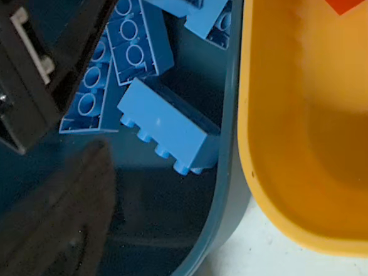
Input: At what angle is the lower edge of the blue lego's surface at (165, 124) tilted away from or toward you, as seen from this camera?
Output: toward me by 6 degrees
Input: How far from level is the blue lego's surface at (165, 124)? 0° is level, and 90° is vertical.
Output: 0 degrees
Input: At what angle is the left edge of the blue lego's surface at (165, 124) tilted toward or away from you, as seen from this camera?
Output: away from me by 33 degrees
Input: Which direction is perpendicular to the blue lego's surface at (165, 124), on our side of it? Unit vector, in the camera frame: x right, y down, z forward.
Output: [-0.51, -0.06, -0.86]
